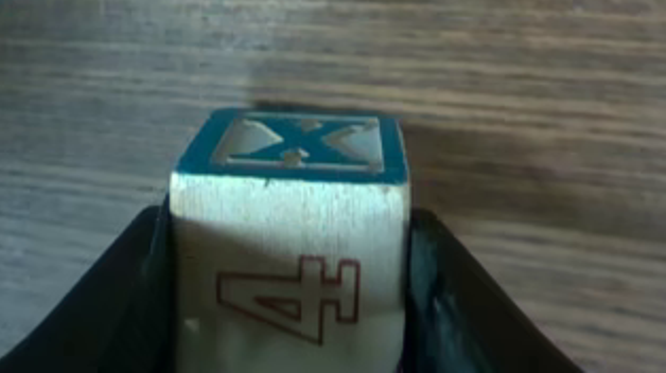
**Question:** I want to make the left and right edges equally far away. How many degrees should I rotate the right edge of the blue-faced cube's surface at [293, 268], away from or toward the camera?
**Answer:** turn it away from the camera by 7°

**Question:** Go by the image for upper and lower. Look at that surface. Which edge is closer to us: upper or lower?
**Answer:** upper

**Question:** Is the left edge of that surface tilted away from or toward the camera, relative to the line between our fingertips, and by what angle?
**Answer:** away by 6°

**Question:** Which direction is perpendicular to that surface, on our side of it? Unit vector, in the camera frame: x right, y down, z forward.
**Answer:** x=-0.06, y=0.36, z=-0.93

